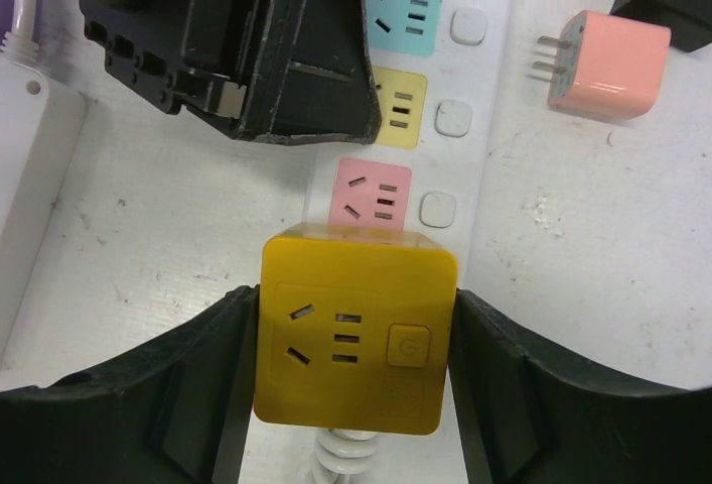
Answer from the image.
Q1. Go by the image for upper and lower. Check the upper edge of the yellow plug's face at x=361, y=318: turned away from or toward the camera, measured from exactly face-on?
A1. Toward

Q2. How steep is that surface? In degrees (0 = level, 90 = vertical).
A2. 4 degrees

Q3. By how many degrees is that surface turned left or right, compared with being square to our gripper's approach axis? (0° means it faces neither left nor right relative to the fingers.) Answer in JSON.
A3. {"direction": "left", "degrees": 1}

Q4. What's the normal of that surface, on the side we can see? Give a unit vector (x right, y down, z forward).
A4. [-0.01, 0.09, -1.00]

